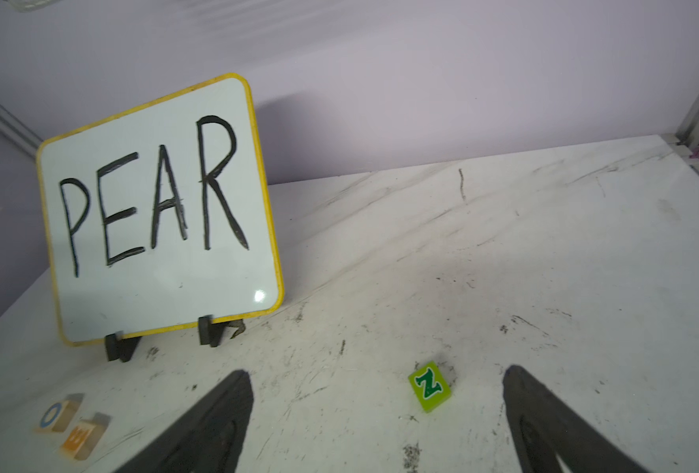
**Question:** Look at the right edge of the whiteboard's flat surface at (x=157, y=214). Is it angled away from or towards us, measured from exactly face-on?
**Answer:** towards us

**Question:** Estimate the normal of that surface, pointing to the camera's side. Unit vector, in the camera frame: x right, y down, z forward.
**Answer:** (-0.28, 0.01, -0.96)

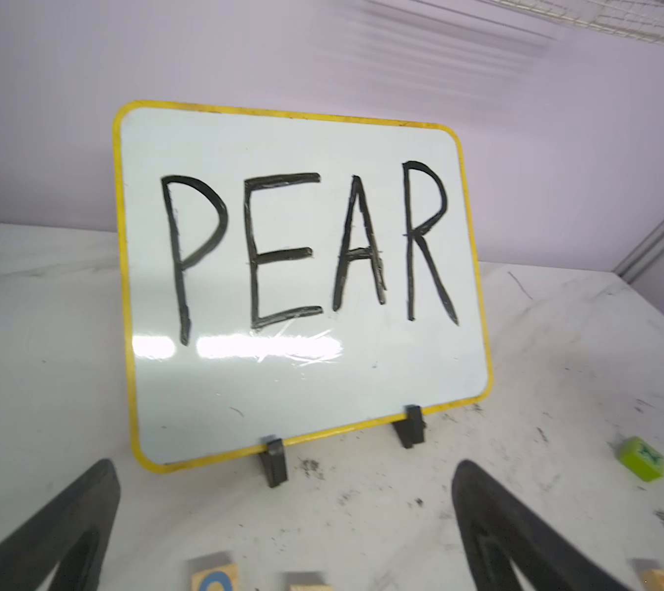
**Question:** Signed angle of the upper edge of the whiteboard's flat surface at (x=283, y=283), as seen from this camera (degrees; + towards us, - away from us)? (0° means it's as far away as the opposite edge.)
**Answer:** -8

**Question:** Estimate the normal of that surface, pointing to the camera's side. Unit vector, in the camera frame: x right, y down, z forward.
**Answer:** (0.41, -0.10, -0.91)

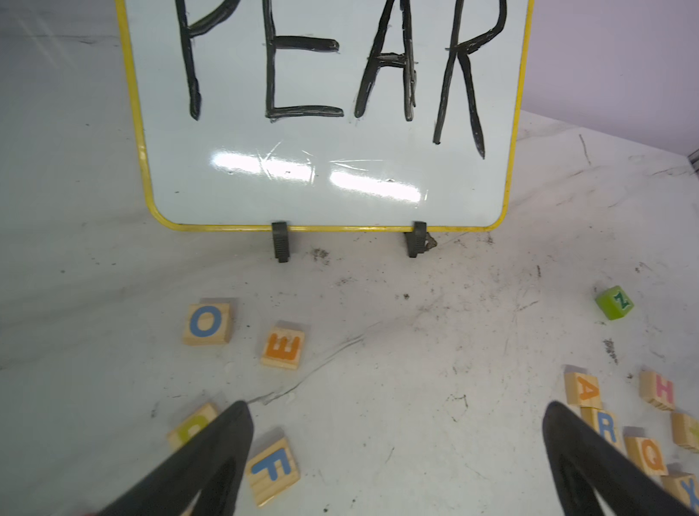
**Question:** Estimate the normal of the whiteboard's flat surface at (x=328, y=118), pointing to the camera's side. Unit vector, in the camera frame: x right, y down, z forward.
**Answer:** (0.09, 0.25, -0.96)

